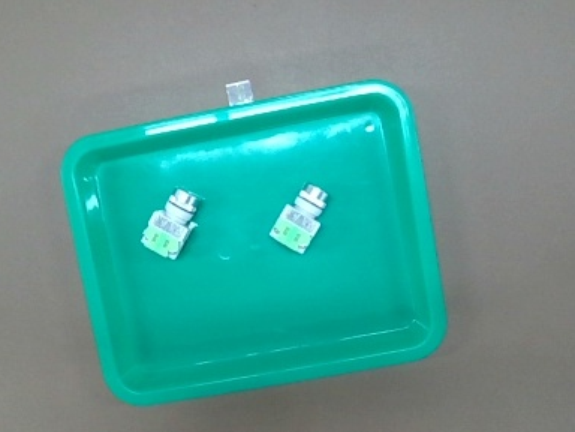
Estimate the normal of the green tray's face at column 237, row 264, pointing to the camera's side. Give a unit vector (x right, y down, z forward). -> x=0.00, y=0.05, z=-1.00
